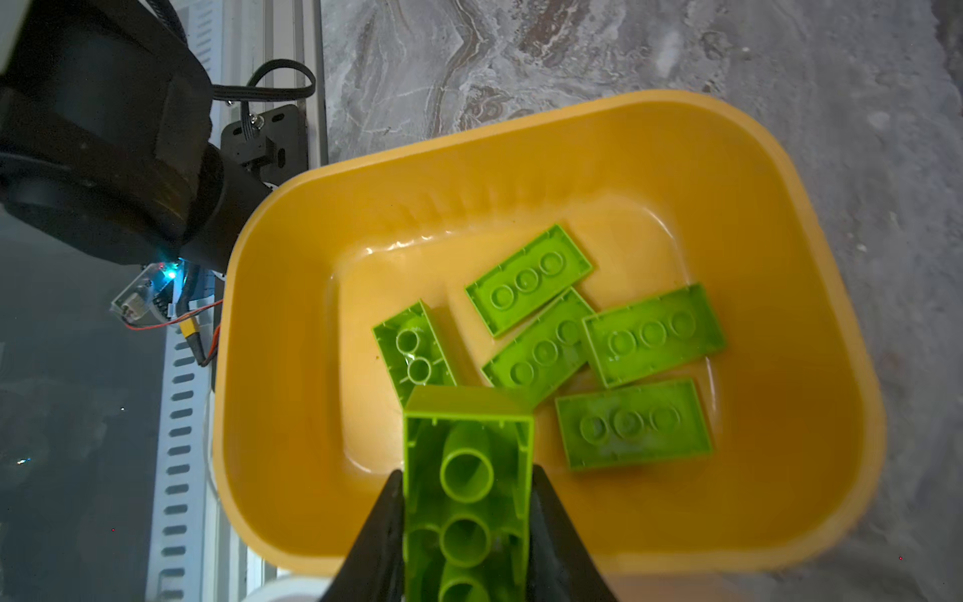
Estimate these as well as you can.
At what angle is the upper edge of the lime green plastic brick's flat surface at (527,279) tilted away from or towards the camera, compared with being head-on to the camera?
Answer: Away from the camera by 18°
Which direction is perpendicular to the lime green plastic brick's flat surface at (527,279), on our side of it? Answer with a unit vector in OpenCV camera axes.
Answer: [-0.16, -0.26, -0.95]
